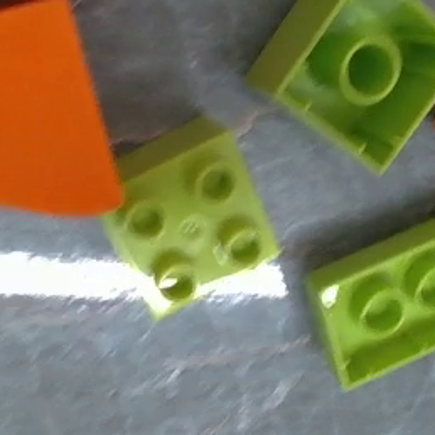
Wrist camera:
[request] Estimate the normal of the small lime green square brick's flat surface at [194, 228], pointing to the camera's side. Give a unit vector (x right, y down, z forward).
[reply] x=0.31, y=0.27, z=-0.91
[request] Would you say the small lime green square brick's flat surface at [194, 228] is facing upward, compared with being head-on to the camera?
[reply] No.
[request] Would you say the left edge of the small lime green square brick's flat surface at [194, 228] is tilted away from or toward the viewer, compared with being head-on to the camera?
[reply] Toward.
